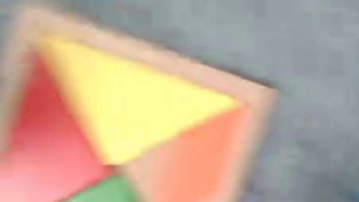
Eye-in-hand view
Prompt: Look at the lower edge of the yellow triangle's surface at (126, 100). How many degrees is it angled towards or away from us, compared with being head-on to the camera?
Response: 4° towards us

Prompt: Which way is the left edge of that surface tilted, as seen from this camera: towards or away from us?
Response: Away from us

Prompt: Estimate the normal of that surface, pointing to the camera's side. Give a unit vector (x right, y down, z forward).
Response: (-0.08, -0.07, -0.99)

